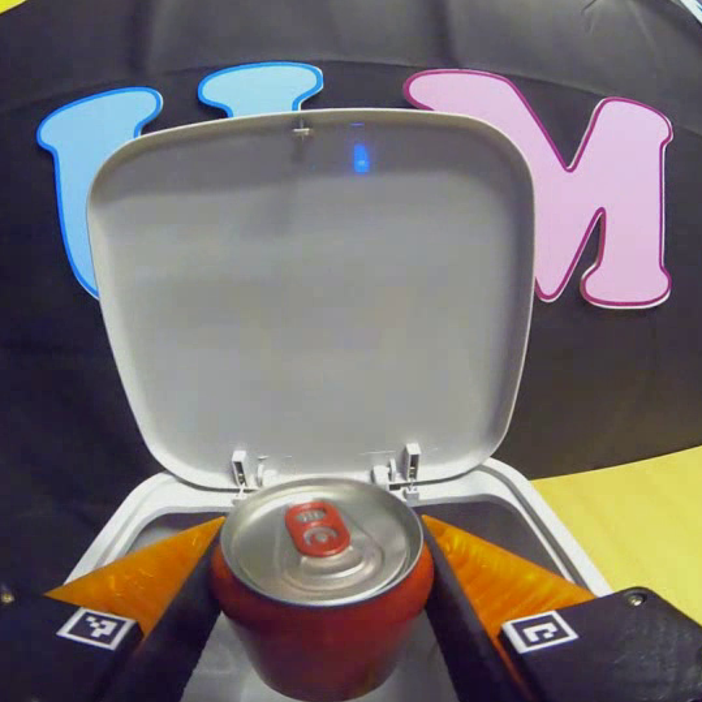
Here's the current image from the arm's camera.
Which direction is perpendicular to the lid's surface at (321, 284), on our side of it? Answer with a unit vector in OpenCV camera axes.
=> (0.12, 0.38, -0.91)
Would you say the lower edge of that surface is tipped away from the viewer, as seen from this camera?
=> yes
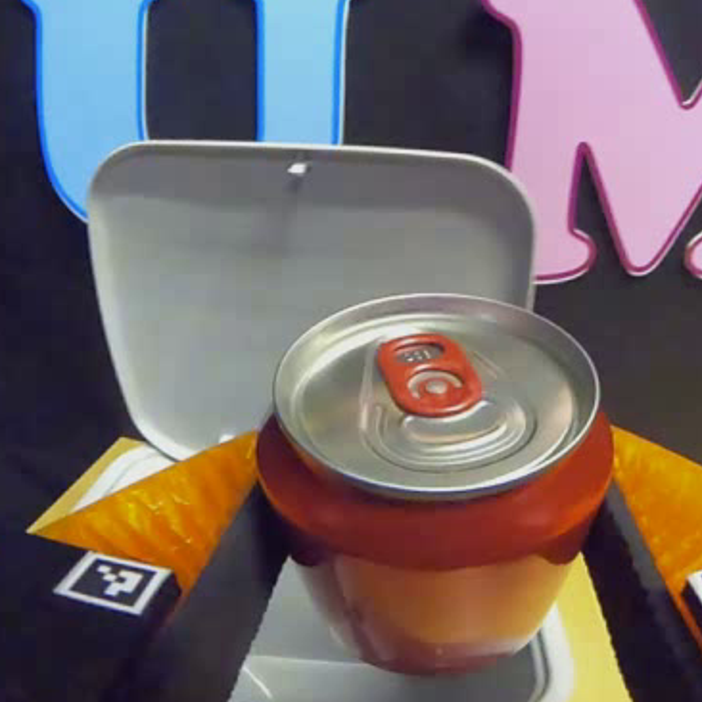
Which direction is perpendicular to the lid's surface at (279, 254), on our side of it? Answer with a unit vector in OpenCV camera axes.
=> (-0.01, 0.56, -0.83)
